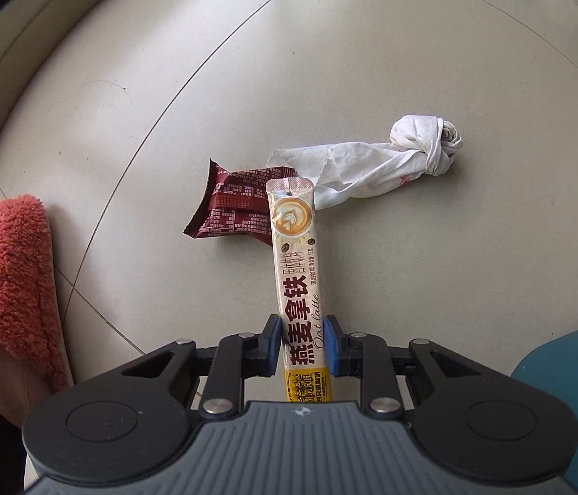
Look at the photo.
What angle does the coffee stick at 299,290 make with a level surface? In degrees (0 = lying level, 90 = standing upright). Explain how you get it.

Ends: upper 288,177; lower 310,403
Axis, lower to upper (right, down, forward): (-0.09, -0.99, 0.14)
Up: (-0.13, -0.17, -0.98)
Result: 2 deg

